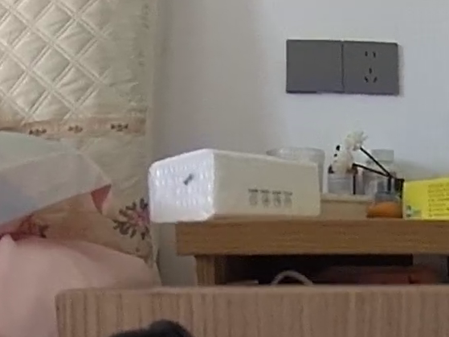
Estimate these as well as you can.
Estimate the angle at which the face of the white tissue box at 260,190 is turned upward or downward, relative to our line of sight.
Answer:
Upward by 8°
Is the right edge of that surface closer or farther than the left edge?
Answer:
Farther
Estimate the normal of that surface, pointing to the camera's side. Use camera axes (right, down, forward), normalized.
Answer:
[0.67, -0.12, -0.73]
